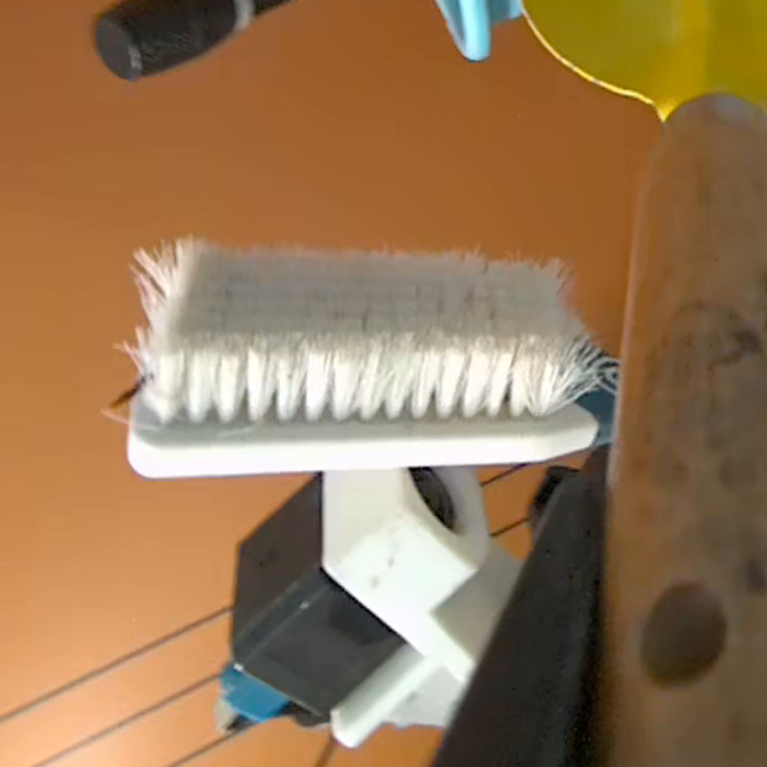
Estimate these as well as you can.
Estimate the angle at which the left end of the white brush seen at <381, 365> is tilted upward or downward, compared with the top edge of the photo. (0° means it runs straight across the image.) 2 deg upward.
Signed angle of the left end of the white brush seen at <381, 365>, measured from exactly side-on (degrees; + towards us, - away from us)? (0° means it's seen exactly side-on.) 5
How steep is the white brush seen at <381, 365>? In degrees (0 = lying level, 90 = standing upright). 64 deg.
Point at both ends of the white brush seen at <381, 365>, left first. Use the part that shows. <114, 357> and <612, 372>
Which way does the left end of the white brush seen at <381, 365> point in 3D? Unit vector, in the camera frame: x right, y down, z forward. (-0.99, -0.08, -0.09)
